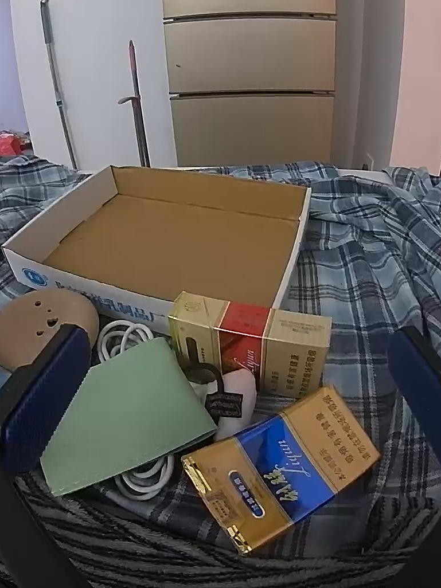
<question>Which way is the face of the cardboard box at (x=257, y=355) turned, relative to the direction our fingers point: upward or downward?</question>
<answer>down</answer>
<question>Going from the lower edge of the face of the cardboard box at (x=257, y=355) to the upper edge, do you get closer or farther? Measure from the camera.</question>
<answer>closer</answer>
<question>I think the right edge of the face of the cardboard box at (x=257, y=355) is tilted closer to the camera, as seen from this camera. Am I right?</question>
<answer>yes</answer>
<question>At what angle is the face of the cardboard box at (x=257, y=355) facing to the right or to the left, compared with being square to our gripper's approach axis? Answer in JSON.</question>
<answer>{"direction": "left", "degrees": 15}</answer>
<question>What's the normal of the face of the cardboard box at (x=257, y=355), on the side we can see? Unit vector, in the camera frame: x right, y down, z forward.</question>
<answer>(-0.29, 0.64, -0.71)</answer>
